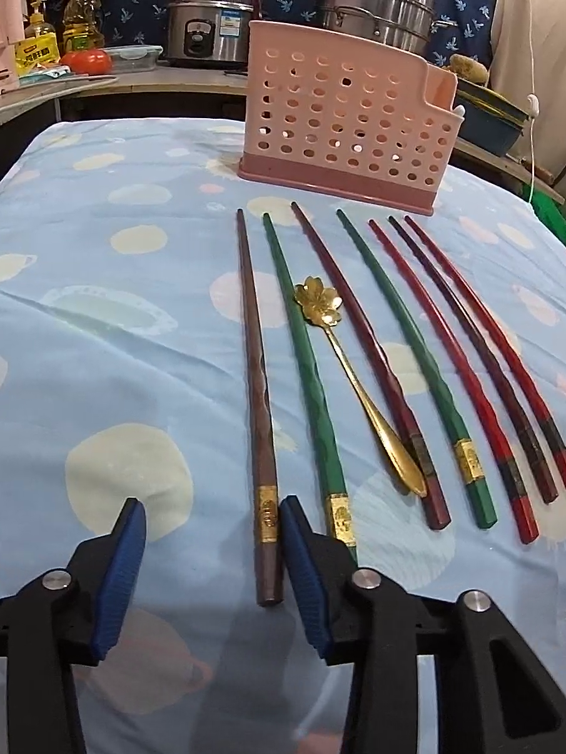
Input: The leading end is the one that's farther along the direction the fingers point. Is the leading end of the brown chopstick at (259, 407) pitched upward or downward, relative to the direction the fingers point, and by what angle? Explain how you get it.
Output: Ends: upper (239, 209); lower (270, 606)
Axis, lower to upper (right, down, forward): x=-0.11, y=-0.78, z=0.62
Fingers: x=-0.19, y=-0.19, z=0.96
Result: 40° up
